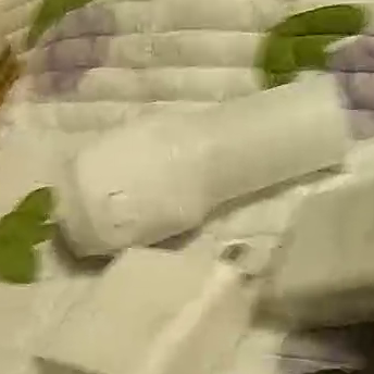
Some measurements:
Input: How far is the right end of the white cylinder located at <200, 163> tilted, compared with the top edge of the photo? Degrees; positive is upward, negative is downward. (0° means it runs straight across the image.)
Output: 20
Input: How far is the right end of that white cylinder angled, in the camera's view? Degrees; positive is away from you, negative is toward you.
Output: 4
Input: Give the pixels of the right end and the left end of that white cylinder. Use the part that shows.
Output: <347, 115> and <58, 223>
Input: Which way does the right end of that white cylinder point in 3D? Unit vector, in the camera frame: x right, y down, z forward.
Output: x=0.94, y=-0.33, z=0.04
